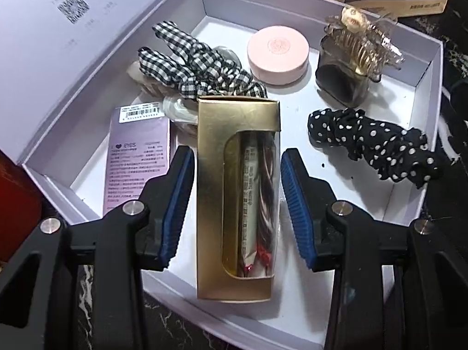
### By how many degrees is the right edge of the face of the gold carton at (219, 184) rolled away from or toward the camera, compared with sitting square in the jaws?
3 deg toward

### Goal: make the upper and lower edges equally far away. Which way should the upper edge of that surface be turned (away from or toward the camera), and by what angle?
Turn it 8 deg away from the camera

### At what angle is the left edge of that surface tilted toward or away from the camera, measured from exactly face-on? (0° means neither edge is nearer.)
5 deg away

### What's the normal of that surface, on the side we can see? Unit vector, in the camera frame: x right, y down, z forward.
[-0.04, 0.10, -0.99]

